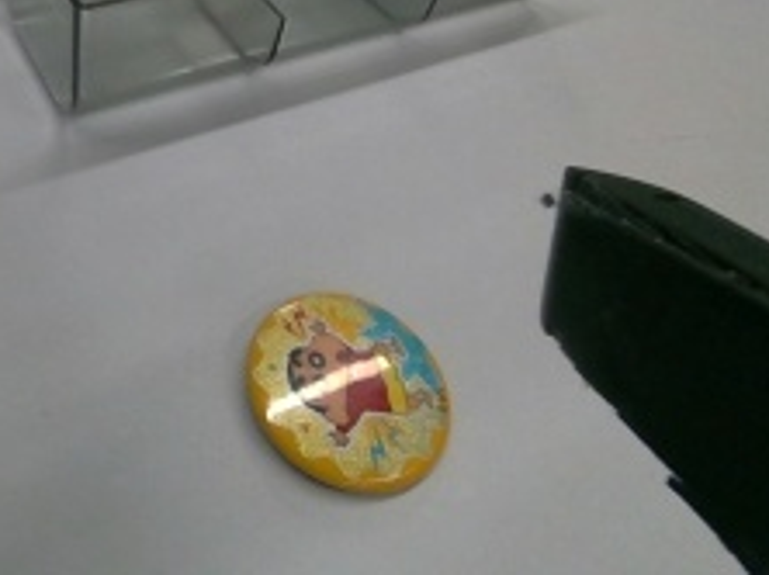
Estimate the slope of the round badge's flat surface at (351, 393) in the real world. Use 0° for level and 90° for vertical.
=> 1 deg
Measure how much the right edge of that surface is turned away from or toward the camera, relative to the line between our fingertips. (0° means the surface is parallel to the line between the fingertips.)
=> 5 deg away
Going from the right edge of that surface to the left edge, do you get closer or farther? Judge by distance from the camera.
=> closer
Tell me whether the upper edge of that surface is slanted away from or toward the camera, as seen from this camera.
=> away
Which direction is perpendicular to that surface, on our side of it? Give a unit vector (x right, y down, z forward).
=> x=0.32, y=-0.52, z=-0.79
